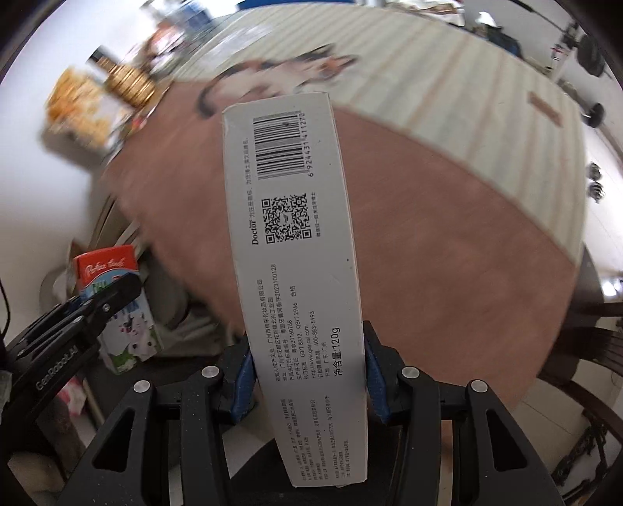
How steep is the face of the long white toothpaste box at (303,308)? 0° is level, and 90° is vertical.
20°
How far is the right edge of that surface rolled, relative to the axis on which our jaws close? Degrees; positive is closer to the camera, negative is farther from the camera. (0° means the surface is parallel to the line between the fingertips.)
0
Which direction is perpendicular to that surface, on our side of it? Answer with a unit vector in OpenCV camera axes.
x=0.02, y=0.04, z=-1.00
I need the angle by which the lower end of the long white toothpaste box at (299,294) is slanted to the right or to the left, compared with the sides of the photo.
7° right
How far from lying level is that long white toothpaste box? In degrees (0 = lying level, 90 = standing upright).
15°
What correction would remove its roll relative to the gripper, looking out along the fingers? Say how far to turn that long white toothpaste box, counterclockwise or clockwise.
turn it 7° CW
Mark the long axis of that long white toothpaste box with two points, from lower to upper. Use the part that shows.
(327,488) and (277,96)
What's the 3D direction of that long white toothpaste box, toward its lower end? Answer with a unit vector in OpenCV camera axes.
x=0.12, y=0.99, z=0.04
